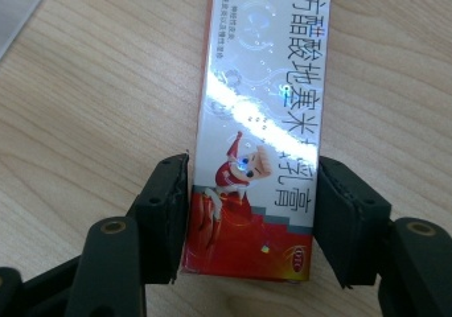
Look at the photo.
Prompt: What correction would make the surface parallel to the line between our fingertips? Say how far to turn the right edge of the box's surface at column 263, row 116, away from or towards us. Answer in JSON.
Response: {"turn": "away", "degrees": 2}

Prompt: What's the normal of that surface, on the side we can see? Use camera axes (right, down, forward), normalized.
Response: [-0.02, -0.01, -1.00]

